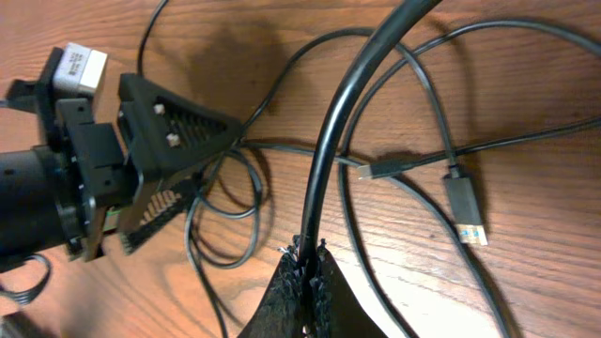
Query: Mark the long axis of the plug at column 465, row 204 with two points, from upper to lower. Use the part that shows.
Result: column 454, row 165 and column 476, row 245
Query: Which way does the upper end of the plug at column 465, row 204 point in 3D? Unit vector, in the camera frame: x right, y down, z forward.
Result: [-0.24, -0.97, 0.06]
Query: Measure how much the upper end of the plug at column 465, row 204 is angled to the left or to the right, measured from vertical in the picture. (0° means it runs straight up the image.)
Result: Left by 15 deg.
